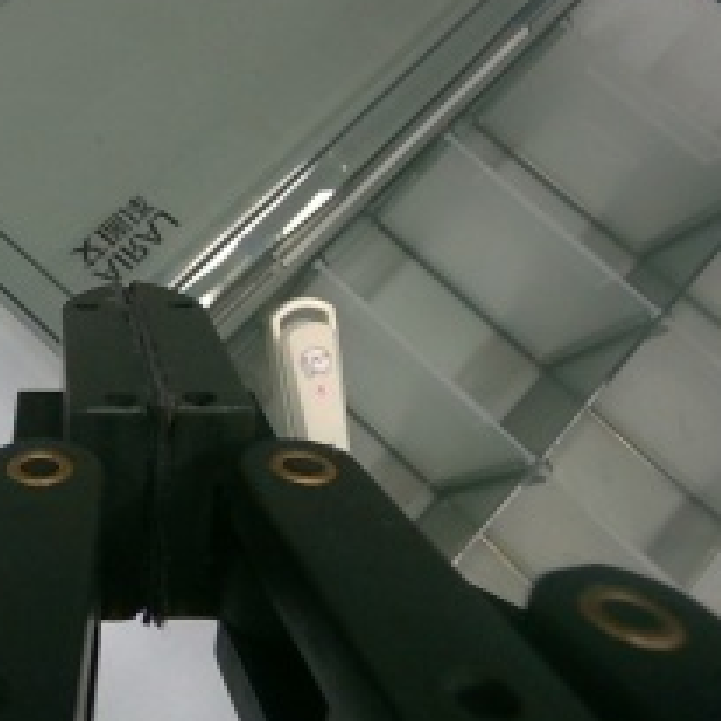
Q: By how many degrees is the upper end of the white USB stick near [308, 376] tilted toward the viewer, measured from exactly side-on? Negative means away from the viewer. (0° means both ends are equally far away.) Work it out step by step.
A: Ends: upper [298, 301]; lower [319, 452]
Axis, lower to upper (right, down, forward): [-0.13, -0.99, -0.04]
Result: 3
